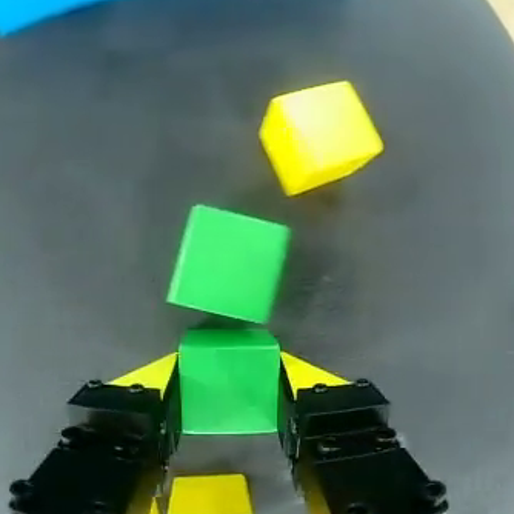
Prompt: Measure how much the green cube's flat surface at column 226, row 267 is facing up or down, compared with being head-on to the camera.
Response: down by 2°

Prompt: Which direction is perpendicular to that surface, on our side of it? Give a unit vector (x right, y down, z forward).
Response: x=0.11, y=0.01, z=-0.99

